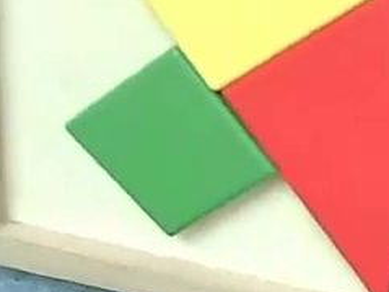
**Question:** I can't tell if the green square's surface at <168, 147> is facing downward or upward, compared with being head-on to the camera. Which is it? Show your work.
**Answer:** Normal (right, down, forward): x=-0.33, y=0.38, z=-0.86
Result: Downward

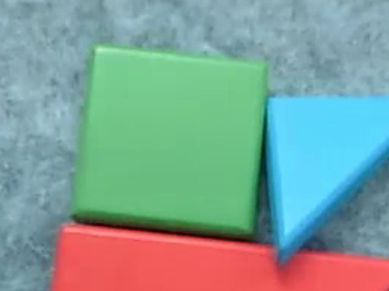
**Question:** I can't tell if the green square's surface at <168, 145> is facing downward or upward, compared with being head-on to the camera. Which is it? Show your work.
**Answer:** Normal (right, down, forward): x=0.02, y=-0.25, z=-0.97
Result: Upward

